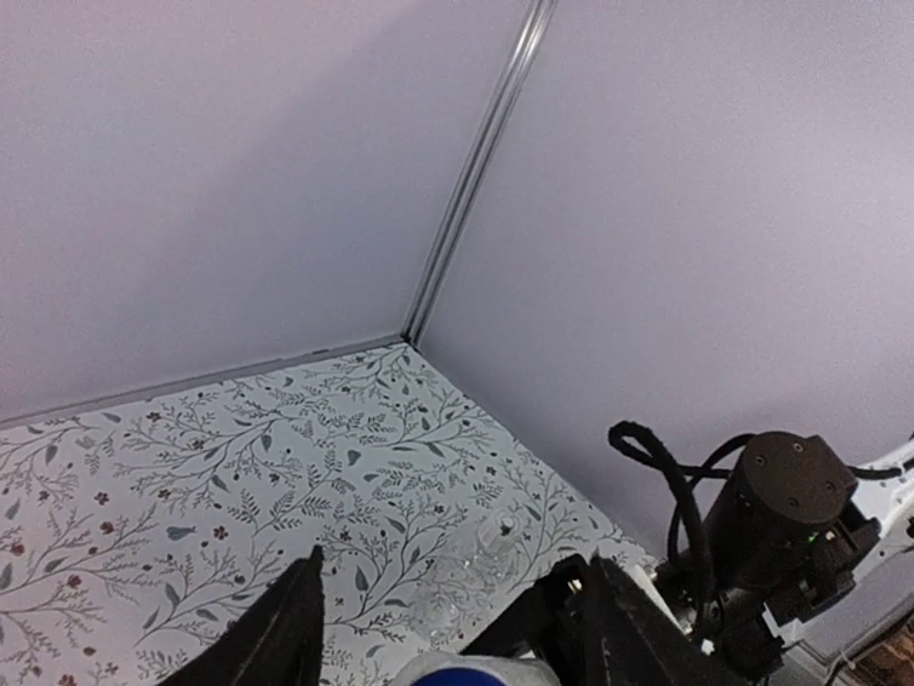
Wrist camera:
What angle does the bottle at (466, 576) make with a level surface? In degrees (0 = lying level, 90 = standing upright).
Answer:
0°
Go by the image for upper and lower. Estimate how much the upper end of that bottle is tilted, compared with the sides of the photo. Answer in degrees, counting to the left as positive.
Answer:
-31
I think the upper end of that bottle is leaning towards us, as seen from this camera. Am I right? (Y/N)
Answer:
N
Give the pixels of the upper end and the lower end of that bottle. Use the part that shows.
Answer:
(505, 509) and (425, 641)
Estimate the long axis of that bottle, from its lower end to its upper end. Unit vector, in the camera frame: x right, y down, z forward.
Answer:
x=0.41, y=-0.32, z=0.85
